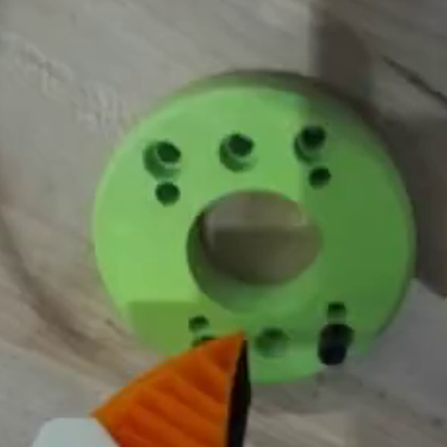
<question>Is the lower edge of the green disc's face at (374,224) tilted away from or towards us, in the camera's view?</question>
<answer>Away.</answer>
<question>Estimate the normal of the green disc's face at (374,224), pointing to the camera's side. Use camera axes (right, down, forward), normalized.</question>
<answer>[-0.11, 0.38, -0.92]</answer>
